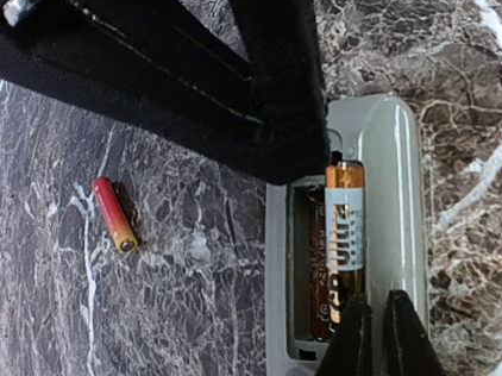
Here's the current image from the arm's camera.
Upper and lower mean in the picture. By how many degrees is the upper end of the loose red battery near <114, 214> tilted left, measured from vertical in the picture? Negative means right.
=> 23
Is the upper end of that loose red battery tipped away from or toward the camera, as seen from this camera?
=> away from the camera
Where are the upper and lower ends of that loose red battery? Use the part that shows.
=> <99, 177> and <130, 251>
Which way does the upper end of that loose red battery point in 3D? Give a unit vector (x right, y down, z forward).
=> x=-0.52, y=-0.66, z=0.54
